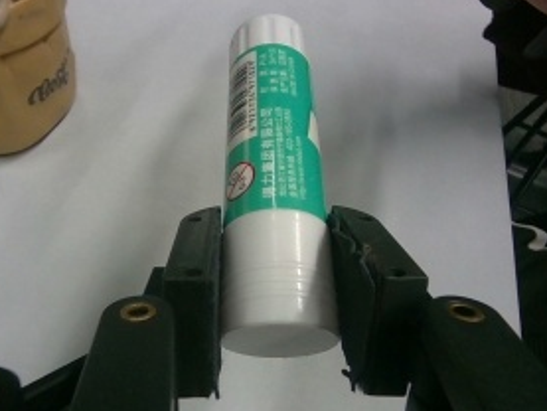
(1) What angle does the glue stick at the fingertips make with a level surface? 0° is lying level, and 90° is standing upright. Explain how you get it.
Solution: Ends: upper (x=266, y=16); lower (x=278, y=356)
Axis, lower to upper (right, down, forward): x=-0.03, y=-0.84, z=0.55
Up: x=0.24, y=-0.58, z=-0.77
Result: 3 deg
